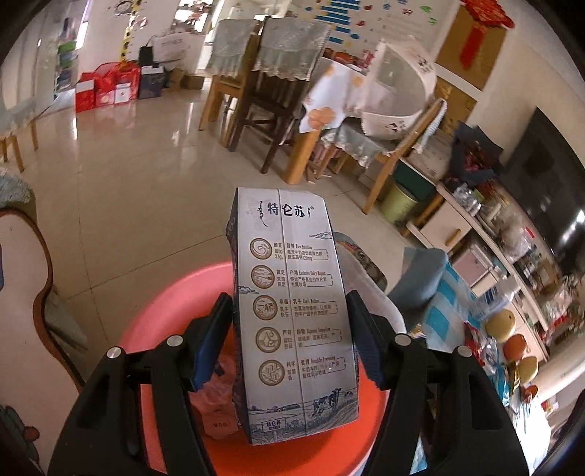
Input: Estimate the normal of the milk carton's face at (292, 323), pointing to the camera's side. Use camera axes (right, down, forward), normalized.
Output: x=0.31, y=-0.47, z=-0.83
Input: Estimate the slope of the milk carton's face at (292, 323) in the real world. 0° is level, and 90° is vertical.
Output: 14°
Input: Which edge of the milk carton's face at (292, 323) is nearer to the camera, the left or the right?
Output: the left edge
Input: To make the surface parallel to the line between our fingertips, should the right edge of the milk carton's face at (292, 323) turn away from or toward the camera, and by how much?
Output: turn it toward the camera by 16°
